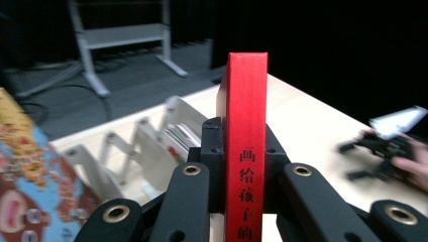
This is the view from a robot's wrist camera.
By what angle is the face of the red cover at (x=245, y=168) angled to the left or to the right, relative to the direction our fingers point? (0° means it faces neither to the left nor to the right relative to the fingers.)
to the right by 1°
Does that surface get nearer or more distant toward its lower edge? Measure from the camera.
more distant
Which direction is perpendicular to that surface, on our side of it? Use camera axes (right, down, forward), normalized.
x=0.01, y=0.08, z=-1.00
